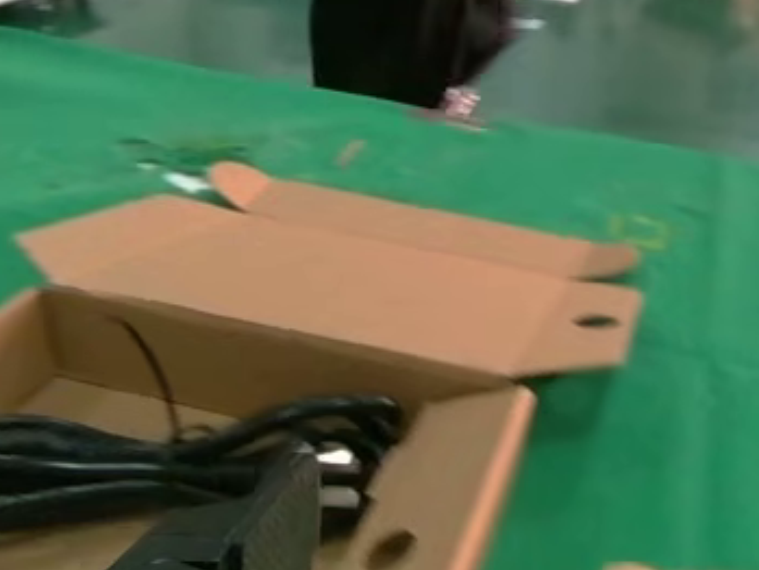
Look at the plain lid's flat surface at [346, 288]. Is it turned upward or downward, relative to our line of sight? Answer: Up.
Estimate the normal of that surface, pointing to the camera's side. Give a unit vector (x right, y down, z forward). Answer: x=0.12, y=-0.94, z=-0.31
